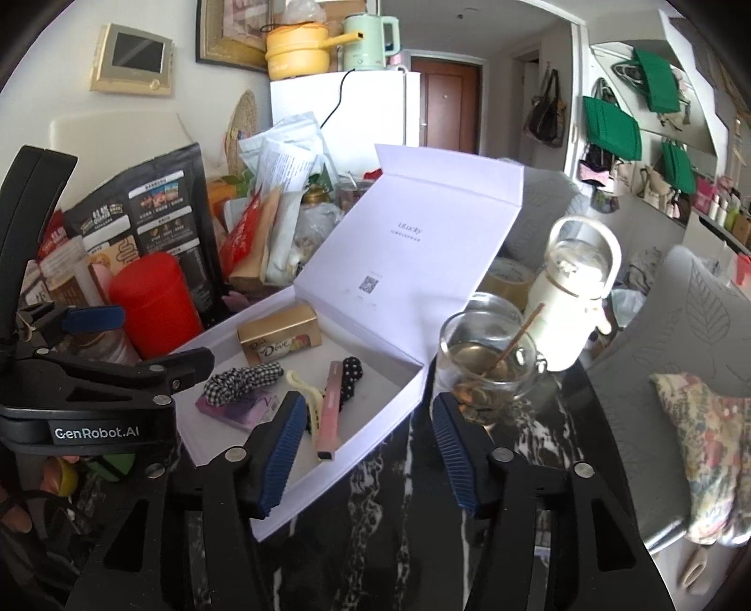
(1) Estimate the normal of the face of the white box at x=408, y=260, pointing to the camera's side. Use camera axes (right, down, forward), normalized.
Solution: (-0.38, -0.44, -0.82)
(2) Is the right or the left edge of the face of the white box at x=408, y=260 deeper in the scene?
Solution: The left edge.
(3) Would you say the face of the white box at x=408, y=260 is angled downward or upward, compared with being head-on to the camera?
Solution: Upward.
